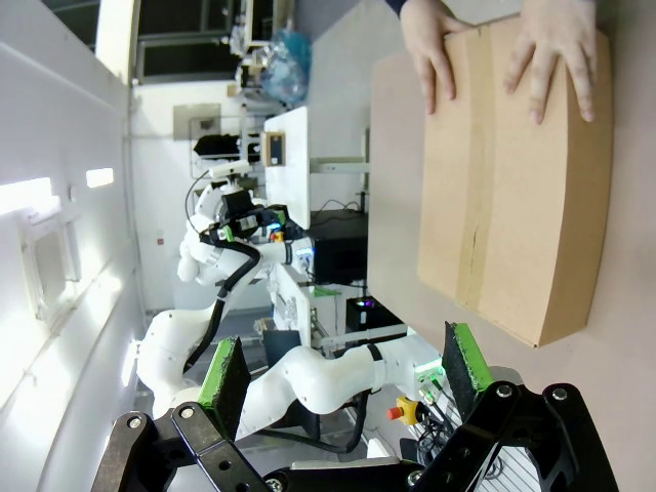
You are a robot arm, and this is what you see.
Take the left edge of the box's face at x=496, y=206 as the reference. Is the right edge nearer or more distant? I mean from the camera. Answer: nearer
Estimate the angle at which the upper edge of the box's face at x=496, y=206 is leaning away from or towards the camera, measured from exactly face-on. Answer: towards the camera by 1°
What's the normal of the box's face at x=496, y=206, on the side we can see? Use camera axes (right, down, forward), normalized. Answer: [-0.95, 0.07, -0.31]
